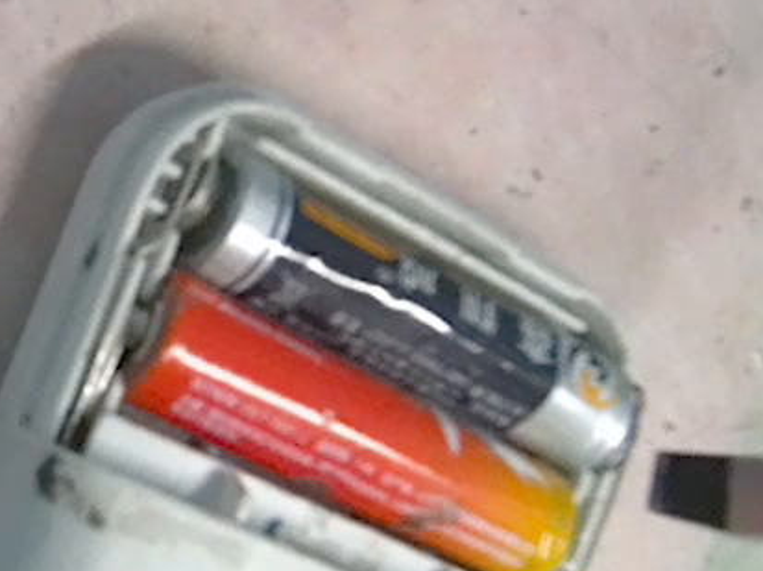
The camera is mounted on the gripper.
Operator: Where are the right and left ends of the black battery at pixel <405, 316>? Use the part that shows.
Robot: <632, 439> and <199, 205>
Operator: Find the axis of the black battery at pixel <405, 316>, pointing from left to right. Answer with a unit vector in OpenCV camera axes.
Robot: [0.75, 0.40, 0.52]
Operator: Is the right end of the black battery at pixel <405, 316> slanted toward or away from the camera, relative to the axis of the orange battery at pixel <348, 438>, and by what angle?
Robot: Toward the camera by 2 degrees.
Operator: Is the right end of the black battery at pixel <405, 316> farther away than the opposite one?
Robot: Yes.
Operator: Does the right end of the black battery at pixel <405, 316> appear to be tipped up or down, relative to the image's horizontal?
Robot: Down.
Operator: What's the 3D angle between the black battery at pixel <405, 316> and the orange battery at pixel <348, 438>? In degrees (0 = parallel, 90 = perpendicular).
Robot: 2 degrees.
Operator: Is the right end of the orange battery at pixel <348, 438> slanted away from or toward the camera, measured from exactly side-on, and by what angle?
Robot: Away from the camera by 36 degrees.
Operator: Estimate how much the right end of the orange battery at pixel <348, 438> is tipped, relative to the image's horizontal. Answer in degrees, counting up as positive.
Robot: -27
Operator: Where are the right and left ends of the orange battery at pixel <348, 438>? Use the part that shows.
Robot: <569, 551> and <147, 335>
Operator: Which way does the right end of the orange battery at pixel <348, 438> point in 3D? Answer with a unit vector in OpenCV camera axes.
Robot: [0.73, 0.41, 0.55]
